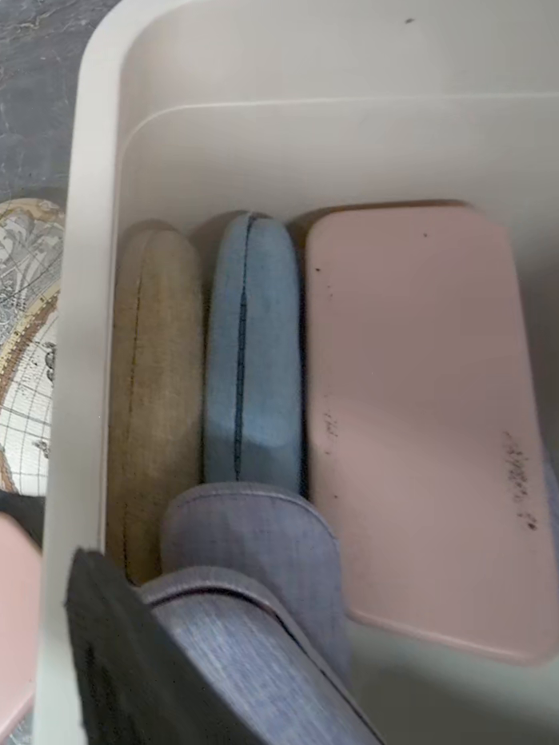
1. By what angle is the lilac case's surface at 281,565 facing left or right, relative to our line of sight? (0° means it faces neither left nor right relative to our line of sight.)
Right by 26 degrees.
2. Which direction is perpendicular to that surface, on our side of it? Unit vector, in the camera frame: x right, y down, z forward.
[0.45, -0.11, -0.89]
